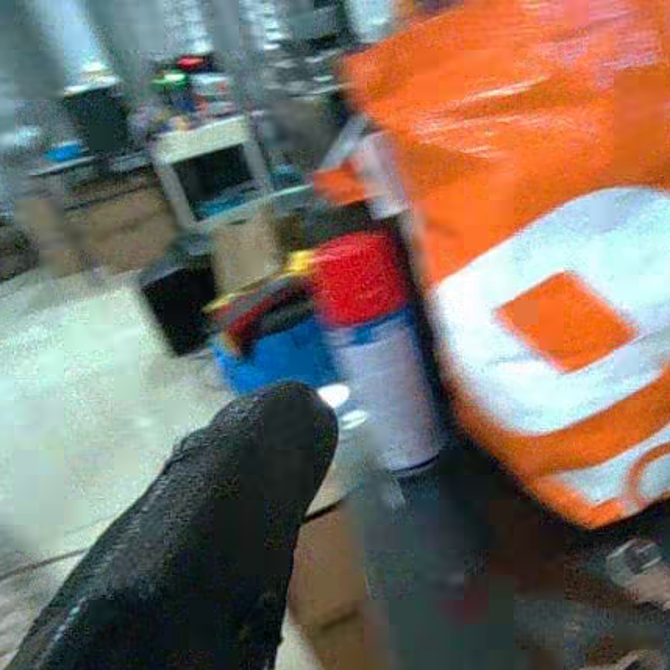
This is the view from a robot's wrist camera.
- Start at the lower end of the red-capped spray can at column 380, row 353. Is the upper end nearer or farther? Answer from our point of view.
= nearer
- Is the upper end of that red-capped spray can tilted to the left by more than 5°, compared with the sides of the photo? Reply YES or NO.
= YES
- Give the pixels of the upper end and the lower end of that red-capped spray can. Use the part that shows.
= column 344, row 235 and column 416, row 468
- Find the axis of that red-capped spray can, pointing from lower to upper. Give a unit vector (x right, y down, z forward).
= x=-0.29, y=-0.88, z=-0.37
